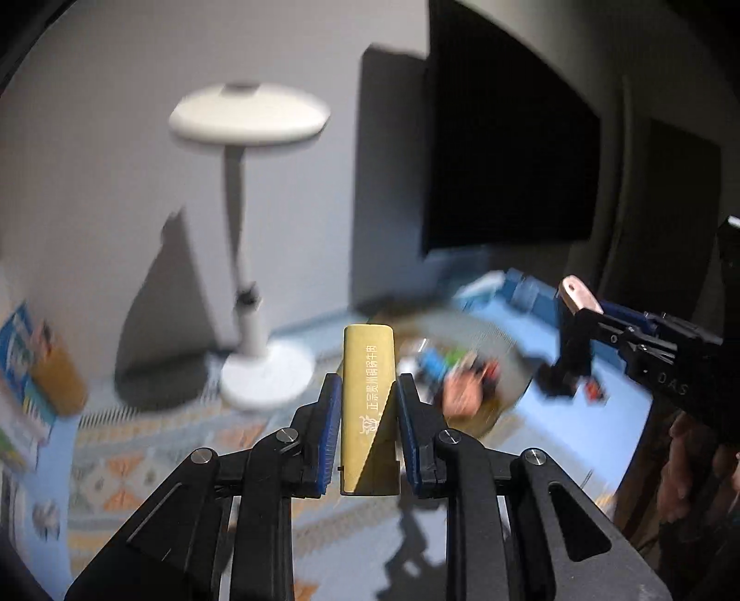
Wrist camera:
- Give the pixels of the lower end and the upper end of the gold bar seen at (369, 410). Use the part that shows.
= (368, 496) and (370, 323)
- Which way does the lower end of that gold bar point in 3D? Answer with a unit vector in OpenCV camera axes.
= (0.00, 0.81, -0.59)
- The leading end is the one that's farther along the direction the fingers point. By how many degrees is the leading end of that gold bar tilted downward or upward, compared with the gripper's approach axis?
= upward by 40°
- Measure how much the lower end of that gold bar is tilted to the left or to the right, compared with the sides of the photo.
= 0°
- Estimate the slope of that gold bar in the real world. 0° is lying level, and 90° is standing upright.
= 25°
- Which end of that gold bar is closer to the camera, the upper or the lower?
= the lower end
